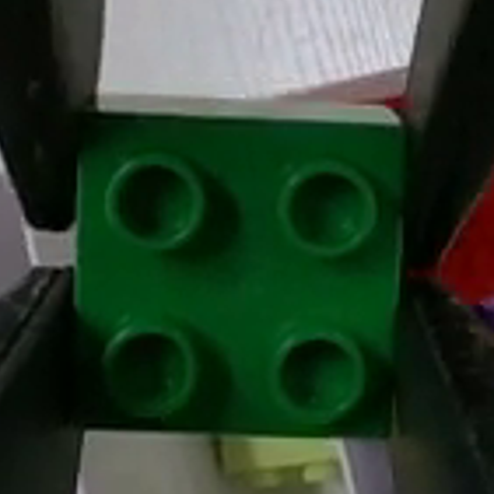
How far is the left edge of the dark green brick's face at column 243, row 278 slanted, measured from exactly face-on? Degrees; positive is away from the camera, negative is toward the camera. 0
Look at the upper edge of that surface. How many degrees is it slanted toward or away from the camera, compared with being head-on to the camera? toward by 8°
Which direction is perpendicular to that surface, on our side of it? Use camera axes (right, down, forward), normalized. [0.00, 0.12, -0.99]
